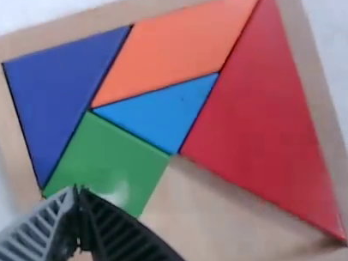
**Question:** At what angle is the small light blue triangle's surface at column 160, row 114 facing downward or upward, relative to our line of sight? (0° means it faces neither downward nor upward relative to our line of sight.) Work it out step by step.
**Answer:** Normal (right, down, forward): [0.17, -0.02, -0.99]
Result: 3 degrees up

